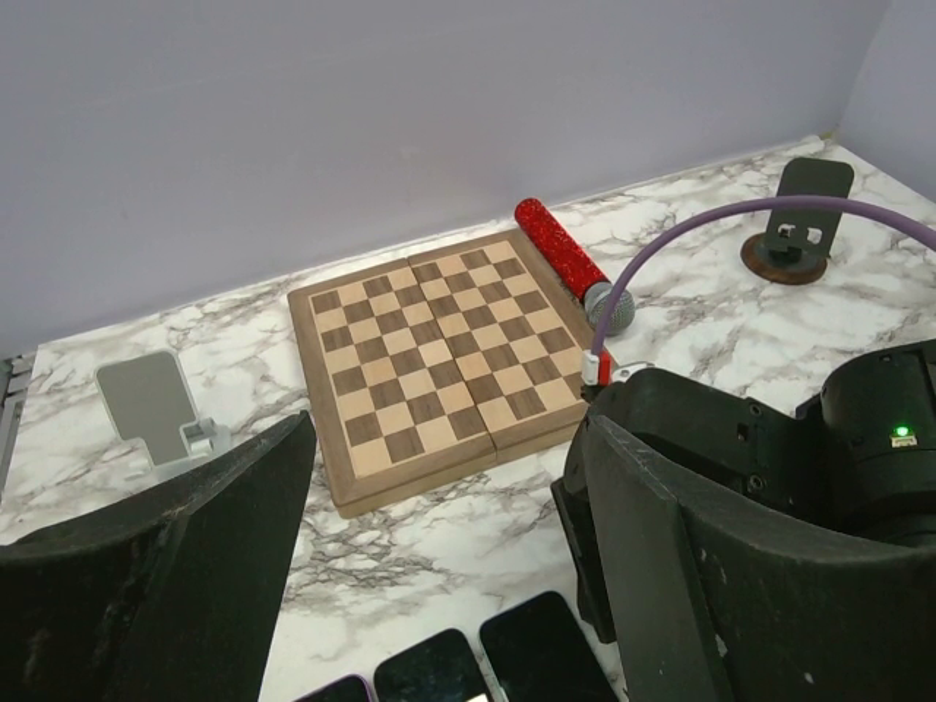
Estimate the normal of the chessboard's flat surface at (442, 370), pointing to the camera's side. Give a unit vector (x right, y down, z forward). (-0.07, -0.67, -0.74)
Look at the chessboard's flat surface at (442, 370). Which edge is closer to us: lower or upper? The lower edge
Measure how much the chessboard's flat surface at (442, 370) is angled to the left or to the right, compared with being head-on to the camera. 8 degrees to the left
